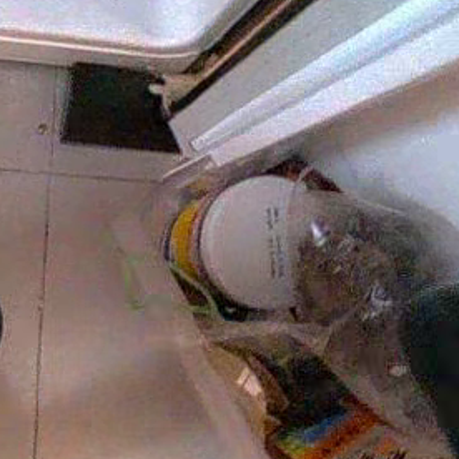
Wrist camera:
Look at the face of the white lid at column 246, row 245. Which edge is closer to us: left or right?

right

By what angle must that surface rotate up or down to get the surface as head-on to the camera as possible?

turn it down by 7 degrees

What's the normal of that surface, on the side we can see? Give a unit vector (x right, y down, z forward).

(-0.20, -0.15, -0.97)

